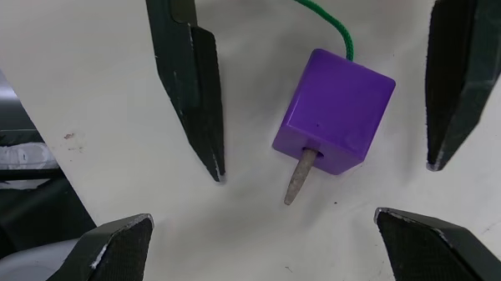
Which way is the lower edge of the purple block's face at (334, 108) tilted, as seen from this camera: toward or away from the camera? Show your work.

Normal (right, down, forward): (0.06, -0.29, -0.96)
Result: Toward

